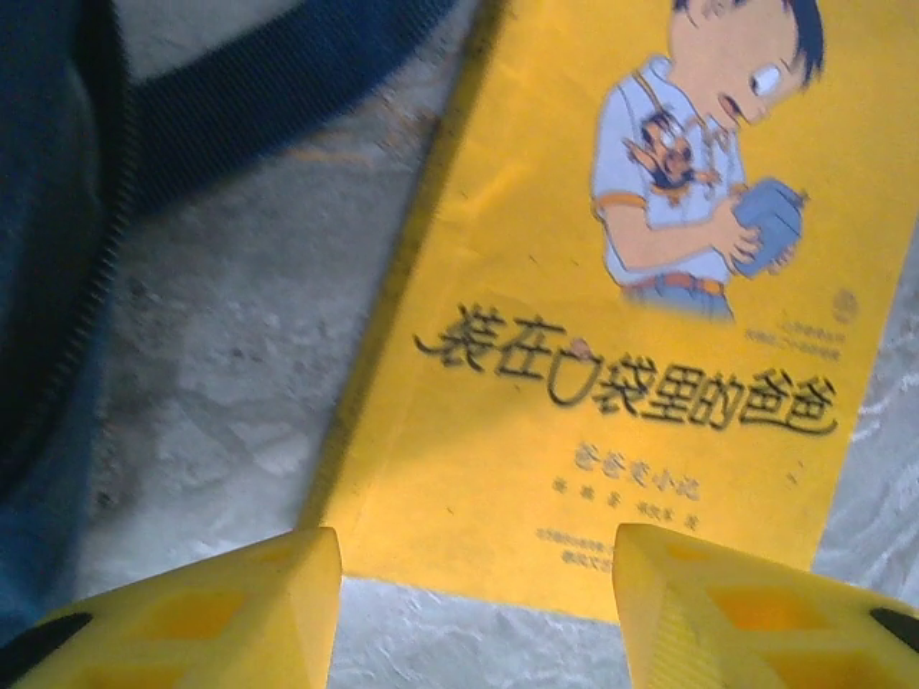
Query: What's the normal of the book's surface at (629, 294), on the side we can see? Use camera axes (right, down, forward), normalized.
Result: (0.33, 0.09, -0.94)
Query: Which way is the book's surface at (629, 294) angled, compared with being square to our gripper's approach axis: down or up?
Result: Up.
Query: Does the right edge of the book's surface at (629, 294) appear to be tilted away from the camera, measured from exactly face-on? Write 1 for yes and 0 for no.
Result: 1
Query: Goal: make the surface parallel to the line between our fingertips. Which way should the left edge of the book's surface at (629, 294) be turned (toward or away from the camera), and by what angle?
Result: Turn it 21° away from the camera.
